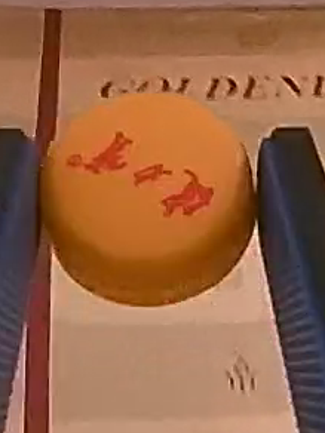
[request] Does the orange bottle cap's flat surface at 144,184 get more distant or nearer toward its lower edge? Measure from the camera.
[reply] nearer
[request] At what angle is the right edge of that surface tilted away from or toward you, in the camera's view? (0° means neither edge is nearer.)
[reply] 5 degrees toward
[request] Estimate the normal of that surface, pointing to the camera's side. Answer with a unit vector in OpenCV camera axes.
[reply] (-0.06, -0.46, -0.89)
